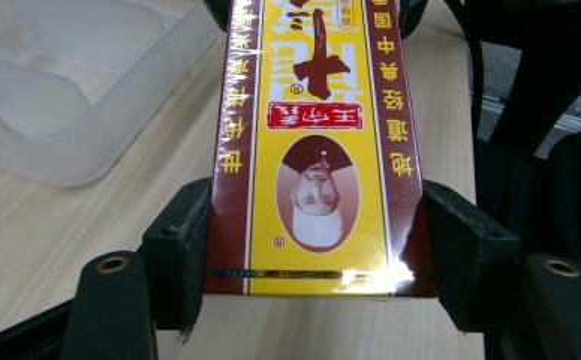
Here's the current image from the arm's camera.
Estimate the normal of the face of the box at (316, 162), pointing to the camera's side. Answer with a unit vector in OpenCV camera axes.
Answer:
x=0.01, y=-0.33, z=-0.94
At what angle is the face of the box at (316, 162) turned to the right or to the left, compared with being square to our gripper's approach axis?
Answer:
1 degree left
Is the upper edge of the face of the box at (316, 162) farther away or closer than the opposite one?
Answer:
farther away
